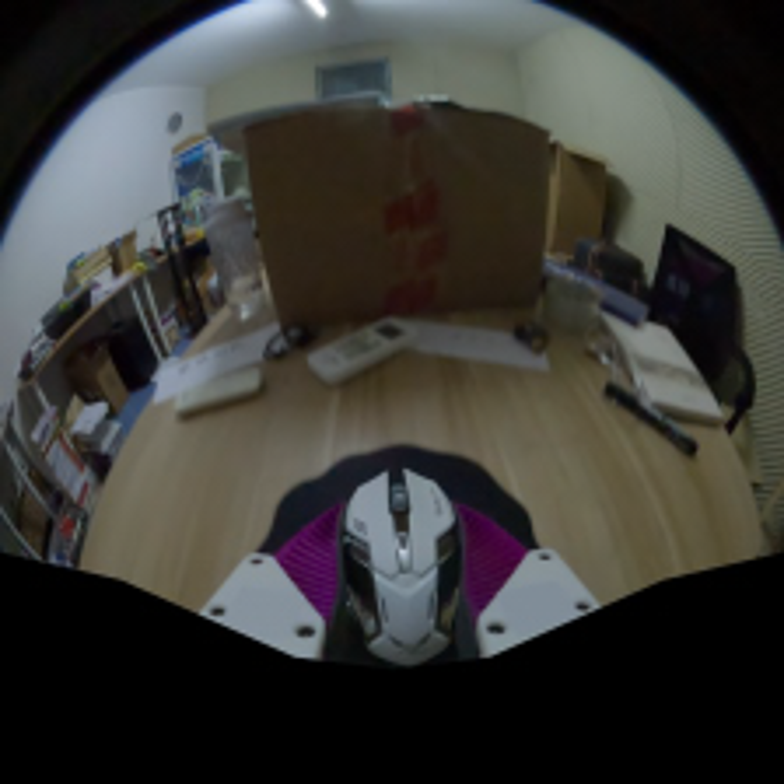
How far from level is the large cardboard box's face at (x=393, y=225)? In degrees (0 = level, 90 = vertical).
89°
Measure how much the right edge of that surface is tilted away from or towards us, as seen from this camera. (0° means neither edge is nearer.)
9° away from us
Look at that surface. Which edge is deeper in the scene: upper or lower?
The lower edge
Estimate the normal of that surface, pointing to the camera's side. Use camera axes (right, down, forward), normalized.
x=0.15, y=0.64, z=-0.75
